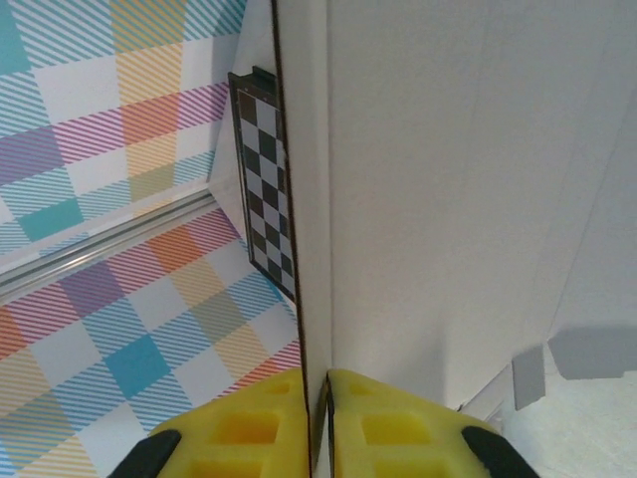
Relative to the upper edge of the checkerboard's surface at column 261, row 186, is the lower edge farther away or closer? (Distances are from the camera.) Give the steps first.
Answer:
Normal (right, down, forward): [-0.73, 0.43, -0.53]
Result: farther away
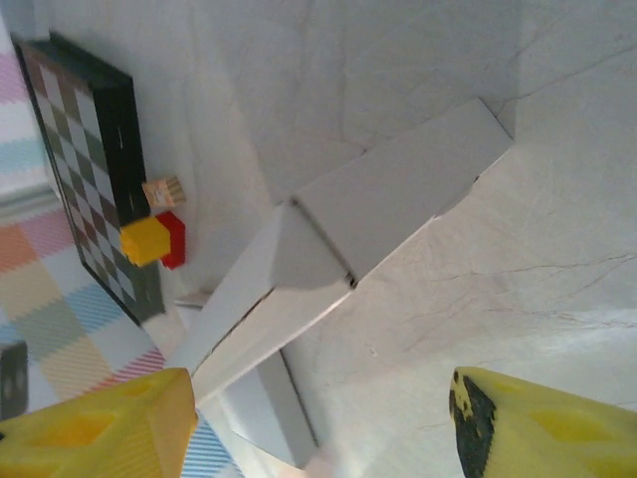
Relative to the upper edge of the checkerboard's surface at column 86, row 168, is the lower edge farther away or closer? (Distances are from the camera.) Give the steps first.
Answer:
Normal (right, down, forward): [-0.64, 0.40, -0.66]
Result: farther away
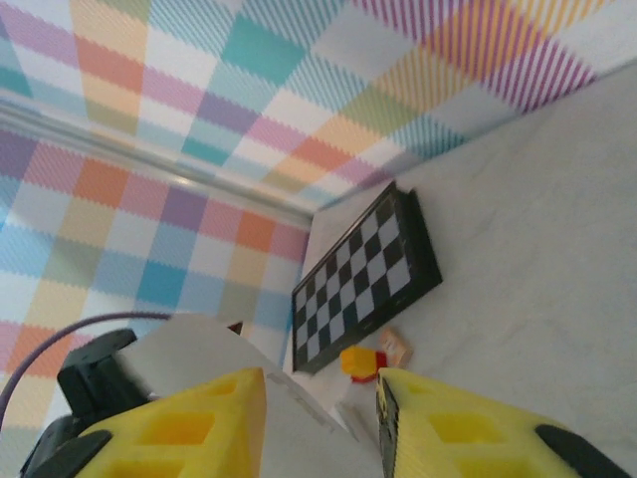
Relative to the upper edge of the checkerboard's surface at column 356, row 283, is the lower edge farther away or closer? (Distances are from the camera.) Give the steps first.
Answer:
Normal (right, down, forward): [-0.87, -0.28, -0.41]
Result: closer
